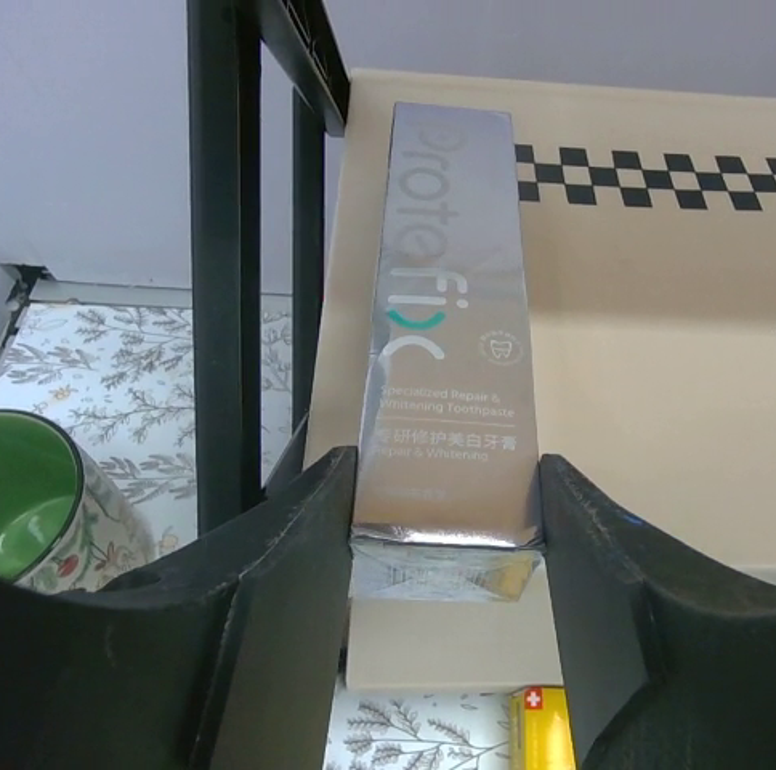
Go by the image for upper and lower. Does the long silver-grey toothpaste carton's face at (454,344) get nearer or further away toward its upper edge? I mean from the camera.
further away

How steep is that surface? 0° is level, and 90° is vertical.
2°

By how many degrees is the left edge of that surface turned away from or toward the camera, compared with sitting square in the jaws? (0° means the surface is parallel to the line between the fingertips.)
toward the camera by 6°

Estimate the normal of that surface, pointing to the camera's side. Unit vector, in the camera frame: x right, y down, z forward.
(0.01, -0.59, -0.81)

